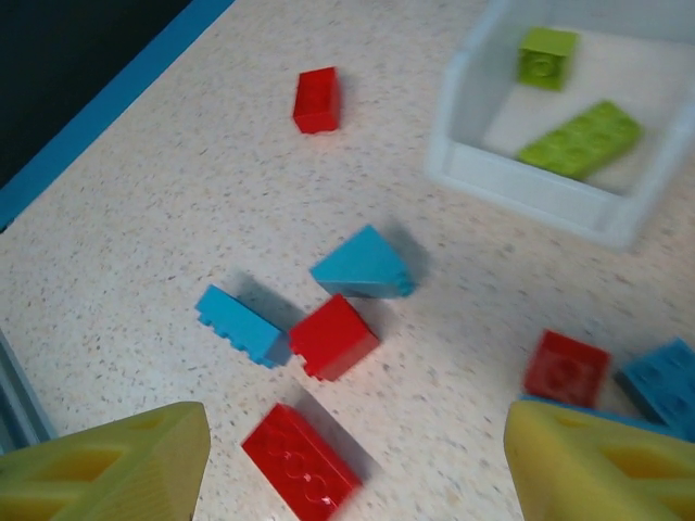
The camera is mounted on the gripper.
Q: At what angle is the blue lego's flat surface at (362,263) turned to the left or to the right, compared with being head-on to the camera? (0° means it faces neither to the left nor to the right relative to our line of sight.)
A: 17° to the left.
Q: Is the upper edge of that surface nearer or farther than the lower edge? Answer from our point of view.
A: Farther.
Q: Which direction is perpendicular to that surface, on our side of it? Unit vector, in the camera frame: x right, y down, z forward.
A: (-0.30, -0.39, -0.87)
